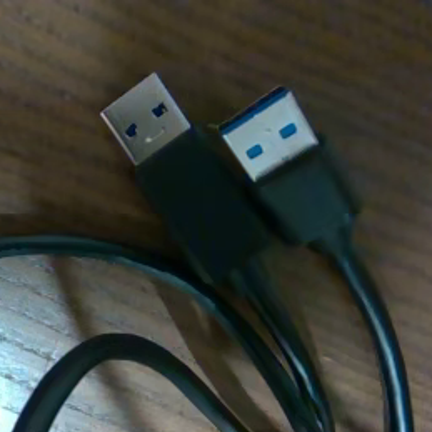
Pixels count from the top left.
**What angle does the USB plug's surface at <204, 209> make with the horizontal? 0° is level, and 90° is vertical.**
6°.

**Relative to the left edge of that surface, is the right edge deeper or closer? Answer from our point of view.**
Deeper.

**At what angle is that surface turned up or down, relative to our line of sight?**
11° down.

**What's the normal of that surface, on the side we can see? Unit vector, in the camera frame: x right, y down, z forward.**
(0.26, 0.20, -0.94)

